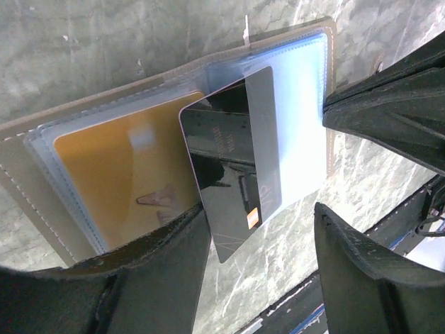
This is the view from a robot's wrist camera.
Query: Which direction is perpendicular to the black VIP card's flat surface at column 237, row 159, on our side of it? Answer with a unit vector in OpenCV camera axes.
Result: (0.65, 0.32, -0.69)
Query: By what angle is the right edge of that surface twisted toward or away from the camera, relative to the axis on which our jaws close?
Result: 49° away from the camera
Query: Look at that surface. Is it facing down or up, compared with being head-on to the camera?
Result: down
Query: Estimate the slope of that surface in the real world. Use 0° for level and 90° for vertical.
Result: 9°
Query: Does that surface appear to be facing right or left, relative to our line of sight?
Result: right
